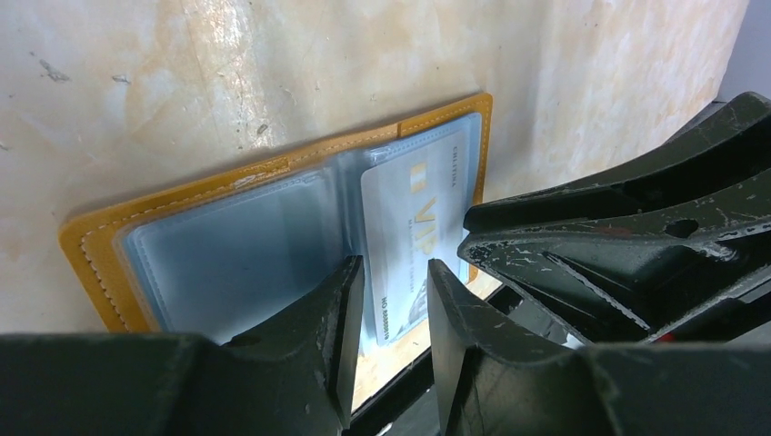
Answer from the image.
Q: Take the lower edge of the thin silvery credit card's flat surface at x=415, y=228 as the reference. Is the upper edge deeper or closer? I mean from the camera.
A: closer
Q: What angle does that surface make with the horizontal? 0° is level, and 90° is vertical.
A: 1°
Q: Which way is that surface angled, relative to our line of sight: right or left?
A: right
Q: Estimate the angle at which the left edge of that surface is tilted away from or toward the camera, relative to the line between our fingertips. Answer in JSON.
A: {"direction": "toward", "degrees": 42}
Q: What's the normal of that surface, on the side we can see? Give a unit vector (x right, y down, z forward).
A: [0.65, 0.34, -0.67]
